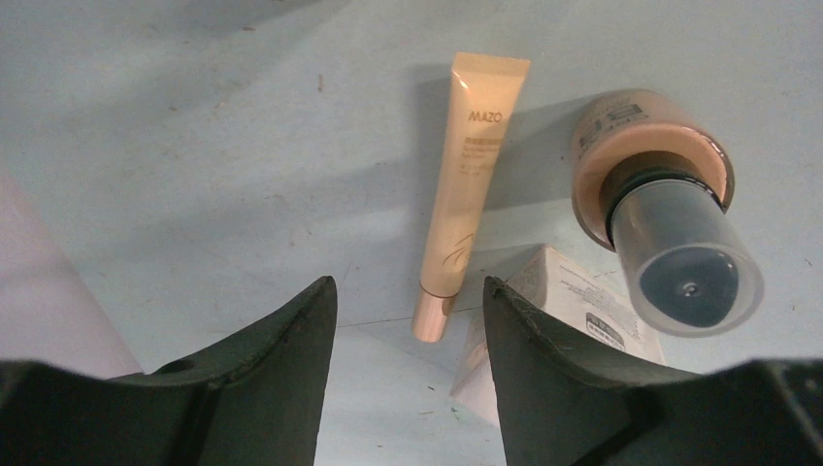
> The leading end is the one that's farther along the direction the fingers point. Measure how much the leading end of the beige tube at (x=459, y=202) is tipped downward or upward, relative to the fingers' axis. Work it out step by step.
Ends: upper (x=492, y=53); lower (x=427, y=341)
Axis, lower to upper (right, down, forward): (0.15, -0.86, -0.50)
Fingers: (0.00, -0.77, 0.64)
Result: 70° upward
